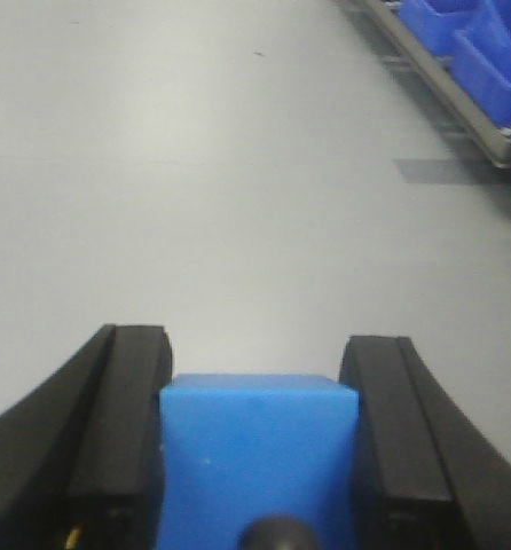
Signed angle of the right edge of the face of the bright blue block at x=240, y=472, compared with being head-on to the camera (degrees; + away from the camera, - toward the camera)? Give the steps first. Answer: Normal (right, down, forward): x=0.13, y=0.10, z=-0.99
Result: 7
